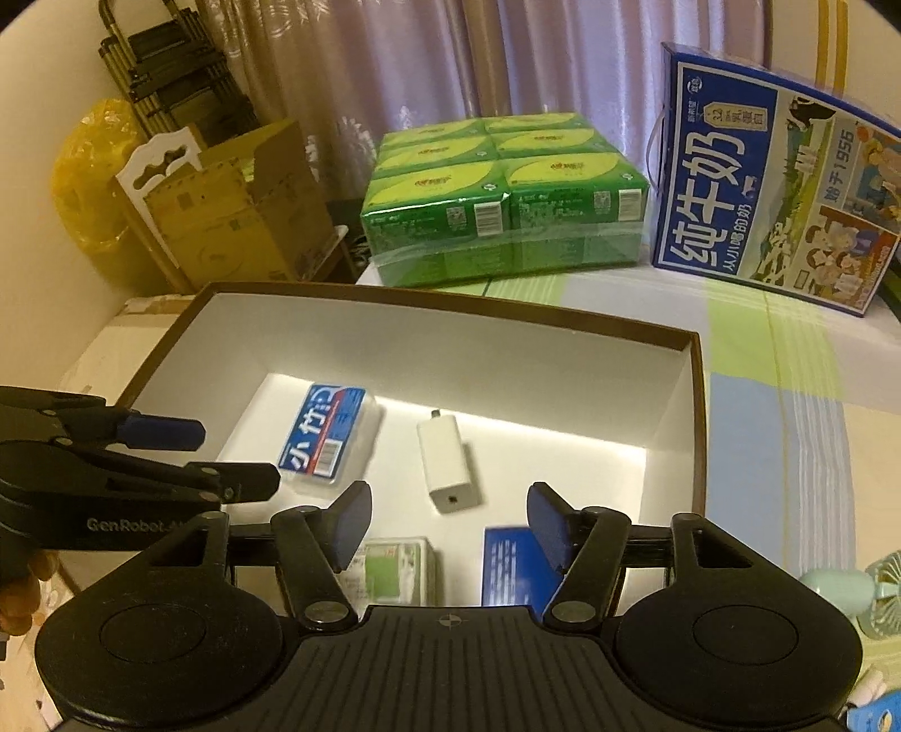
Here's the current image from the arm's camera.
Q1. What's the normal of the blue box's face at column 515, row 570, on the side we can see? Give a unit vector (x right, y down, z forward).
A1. x=-0.16, y=-0.65, z=-0.74

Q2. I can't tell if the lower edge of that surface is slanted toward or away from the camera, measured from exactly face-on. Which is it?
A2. Toward.

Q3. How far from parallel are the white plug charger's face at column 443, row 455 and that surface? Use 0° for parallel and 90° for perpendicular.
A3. 5°.

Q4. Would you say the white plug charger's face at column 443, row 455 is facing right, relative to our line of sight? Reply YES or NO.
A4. NO

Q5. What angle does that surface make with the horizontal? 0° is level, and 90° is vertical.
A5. 5°.

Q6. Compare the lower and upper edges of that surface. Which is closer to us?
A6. Lower.

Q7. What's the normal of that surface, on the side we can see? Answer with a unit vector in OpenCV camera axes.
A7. x=-0.24, y=-0.62, z=-0.75

